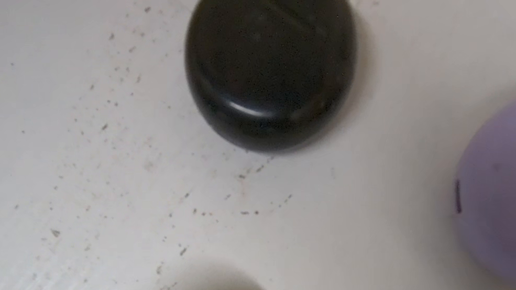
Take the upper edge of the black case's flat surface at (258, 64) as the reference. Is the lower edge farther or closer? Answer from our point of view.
Closer
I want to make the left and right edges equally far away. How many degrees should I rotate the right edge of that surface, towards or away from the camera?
Turn it away from the camera by 6°
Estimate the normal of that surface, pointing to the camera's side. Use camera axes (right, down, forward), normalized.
x=-0.10, y=-0.39, z=-0.92
